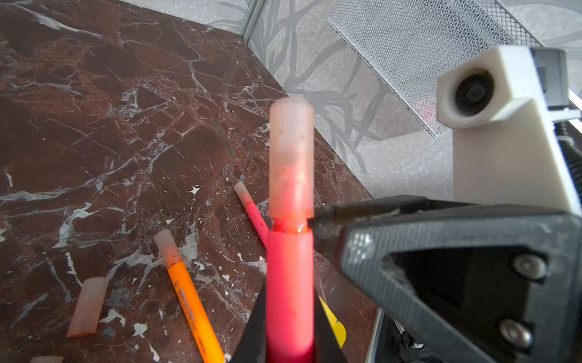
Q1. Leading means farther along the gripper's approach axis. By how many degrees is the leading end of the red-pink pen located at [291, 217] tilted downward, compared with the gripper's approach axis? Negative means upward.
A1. -57

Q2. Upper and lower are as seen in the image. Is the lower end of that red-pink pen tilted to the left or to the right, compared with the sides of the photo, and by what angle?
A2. To the right by 1°.

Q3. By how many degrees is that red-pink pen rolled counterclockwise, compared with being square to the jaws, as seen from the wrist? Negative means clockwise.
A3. 1

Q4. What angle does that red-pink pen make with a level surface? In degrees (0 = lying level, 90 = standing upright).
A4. 29°.

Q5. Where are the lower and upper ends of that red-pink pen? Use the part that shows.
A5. [293, 362] and [289, 97]

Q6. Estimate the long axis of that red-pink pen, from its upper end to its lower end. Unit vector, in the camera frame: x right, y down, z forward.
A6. (0.02, 0.99, -0.10)

